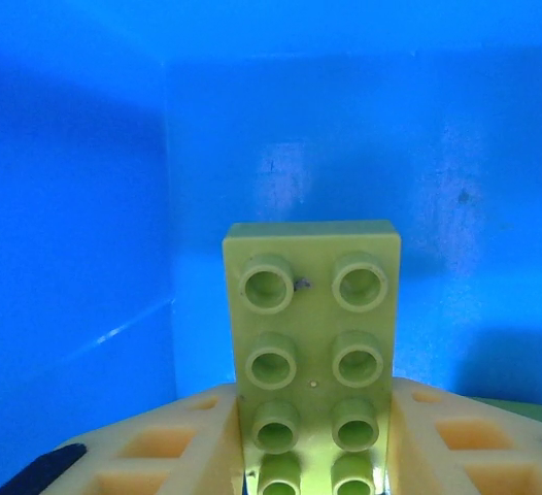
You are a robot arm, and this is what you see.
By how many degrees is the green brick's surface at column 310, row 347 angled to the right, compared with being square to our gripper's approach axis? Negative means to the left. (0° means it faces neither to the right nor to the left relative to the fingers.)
0

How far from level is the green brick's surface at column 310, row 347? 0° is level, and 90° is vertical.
10 degrees

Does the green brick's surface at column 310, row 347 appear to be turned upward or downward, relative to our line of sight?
Down

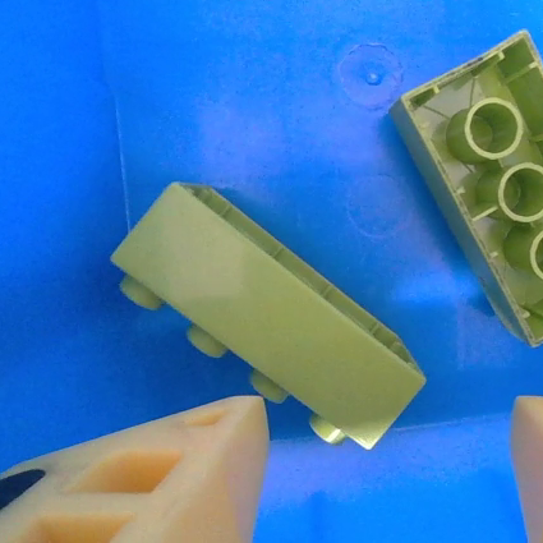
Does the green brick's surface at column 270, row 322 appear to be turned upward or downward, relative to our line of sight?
Down

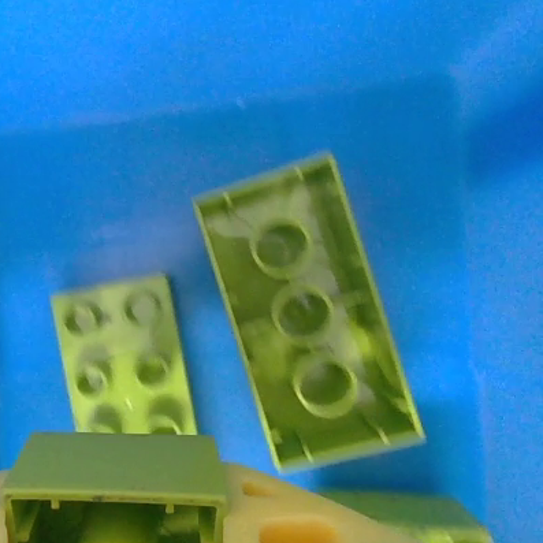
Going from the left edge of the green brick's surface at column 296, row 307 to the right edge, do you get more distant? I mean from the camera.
Yes

